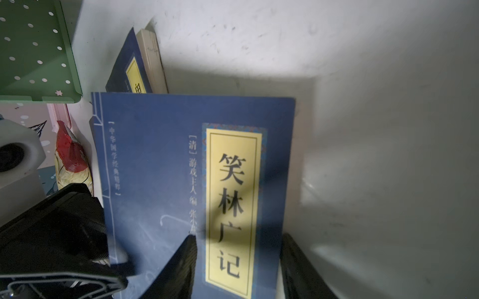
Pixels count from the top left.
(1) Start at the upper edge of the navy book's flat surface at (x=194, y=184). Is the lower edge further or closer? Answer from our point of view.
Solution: Further
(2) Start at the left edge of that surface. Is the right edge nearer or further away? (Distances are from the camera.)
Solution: Nearer
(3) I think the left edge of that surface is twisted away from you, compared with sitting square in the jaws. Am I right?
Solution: Yes
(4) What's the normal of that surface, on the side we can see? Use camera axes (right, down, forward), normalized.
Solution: (-0.35, 0.18, -0.92)
